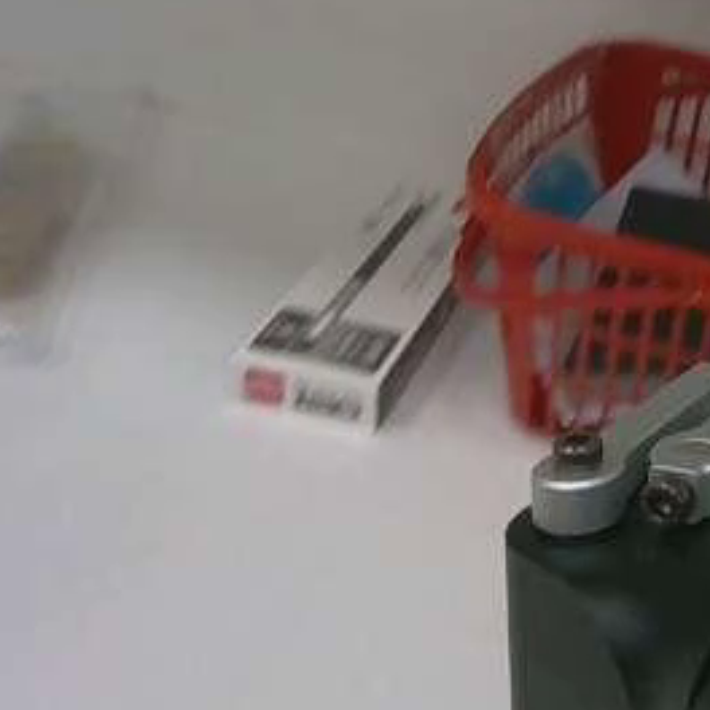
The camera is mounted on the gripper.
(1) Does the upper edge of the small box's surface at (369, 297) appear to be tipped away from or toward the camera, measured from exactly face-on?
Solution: away
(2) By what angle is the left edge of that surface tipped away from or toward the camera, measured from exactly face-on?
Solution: 1 deg toward
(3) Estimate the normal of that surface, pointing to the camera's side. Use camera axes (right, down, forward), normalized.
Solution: [-0.01, -0.76, -0.65]
